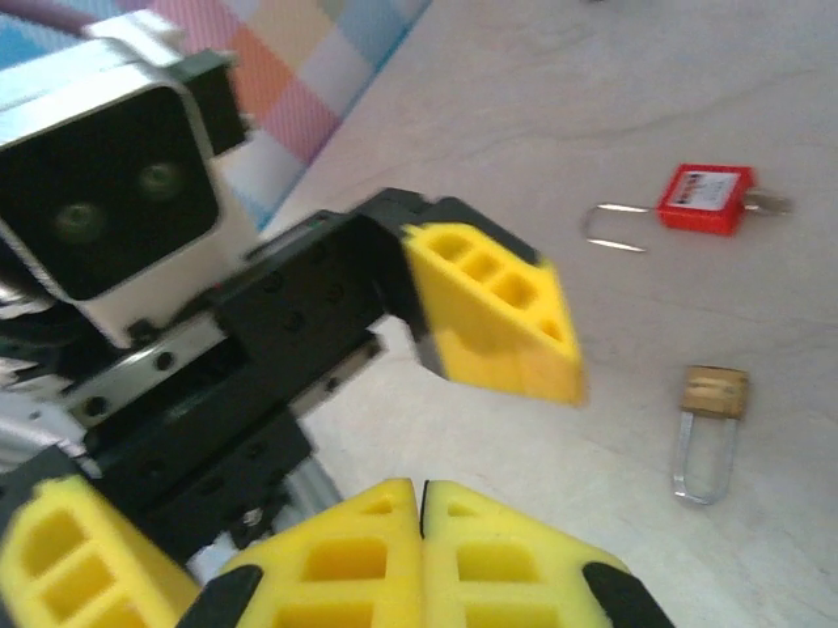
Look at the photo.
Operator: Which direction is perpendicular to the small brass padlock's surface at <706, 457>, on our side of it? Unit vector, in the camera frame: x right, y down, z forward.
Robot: x=-0.59, y=-0.43, z=-0.68
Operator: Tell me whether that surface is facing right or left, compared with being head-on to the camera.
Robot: left
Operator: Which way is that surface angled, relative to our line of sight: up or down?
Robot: up
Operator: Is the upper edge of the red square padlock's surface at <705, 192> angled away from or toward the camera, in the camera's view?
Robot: away
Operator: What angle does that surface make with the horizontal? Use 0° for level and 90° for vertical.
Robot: 2 degrees
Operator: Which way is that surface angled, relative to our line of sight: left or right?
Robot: left
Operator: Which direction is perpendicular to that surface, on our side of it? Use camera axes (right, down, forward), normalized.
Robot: x=-0.62, y=-0.42, z=-0.67
